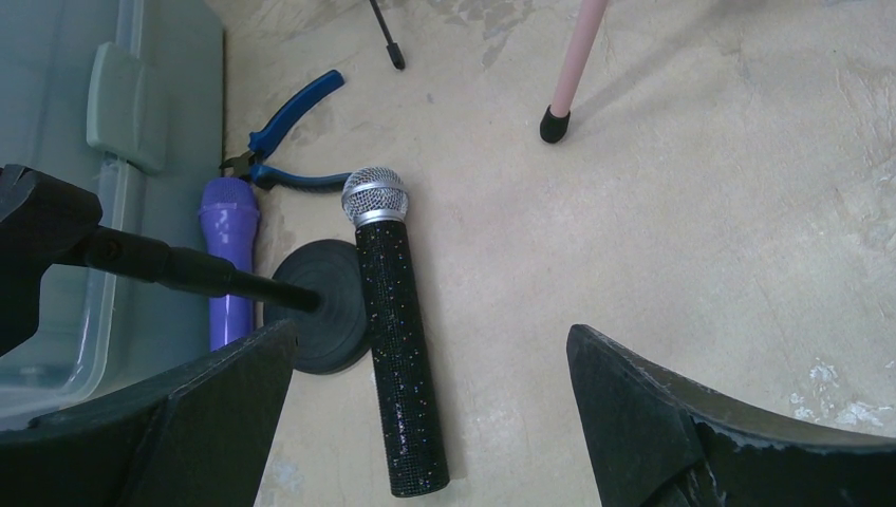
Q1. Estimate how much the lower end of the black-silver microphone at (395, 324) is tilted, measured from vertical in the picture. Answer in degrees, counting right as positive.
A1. 8

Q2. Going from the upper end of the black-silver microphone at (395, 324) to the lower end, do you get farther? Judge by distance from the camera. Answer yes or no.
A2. No

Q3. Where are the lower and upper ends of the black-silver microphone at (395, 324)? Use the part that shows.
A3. (418, 495) and (375, 166)

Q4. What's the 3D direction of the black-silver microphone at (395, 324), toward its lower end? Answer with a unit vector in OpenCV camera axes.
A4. [0.16, 0.95, -0.27]

